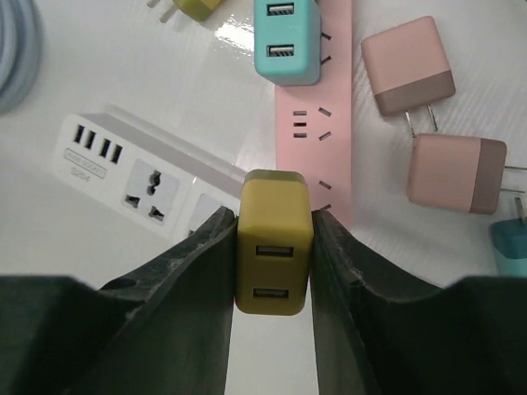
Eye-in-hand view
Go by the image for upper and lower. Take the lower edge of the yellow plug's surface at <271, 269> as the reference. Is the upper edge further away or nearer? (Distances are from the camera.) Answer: nearer
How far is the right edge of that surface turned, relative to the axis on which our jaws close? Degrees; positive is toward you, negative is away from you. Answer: 0
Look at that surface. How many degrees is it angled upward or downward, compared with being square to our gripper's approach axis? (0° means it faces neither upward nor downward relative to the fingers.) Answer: 28 degrees up
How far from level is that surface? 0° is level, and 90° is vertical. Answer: 20 degrees
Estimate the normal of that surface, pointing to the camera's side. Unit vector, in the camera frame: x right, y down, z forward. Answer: x=-0.03, y=0.45, z=-0.89
